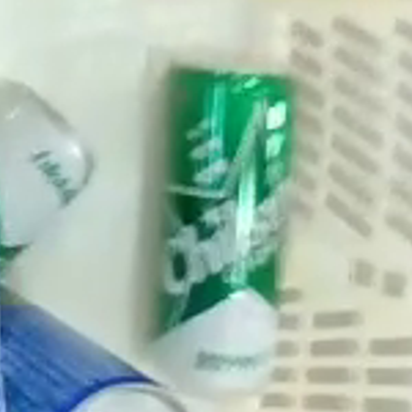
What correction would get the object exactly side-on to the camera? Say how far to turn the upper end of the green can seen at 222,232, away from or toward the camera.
Turn it 7 degrees away from the camera
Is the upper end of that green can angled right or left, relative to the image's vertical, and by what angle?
5 degrees right
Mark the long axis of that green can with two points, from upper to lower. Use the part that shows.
232,70 and 204,394
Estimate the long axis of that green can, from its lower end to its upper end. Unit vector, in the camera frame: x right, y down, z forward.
x=0.09, y=-0.99, z=-0.09
